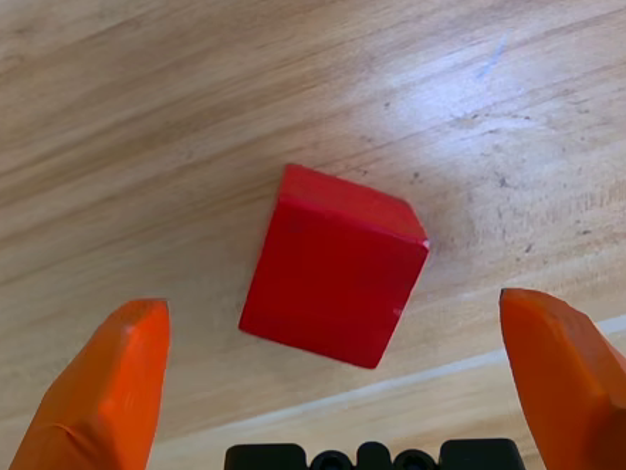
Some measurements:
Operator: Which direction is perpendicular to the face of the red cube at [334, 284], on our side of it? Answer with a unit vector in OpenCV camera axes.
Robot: (-0.01, 0.35, -0.94)
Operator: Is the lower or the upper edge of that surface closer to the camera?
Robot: The upper edge.
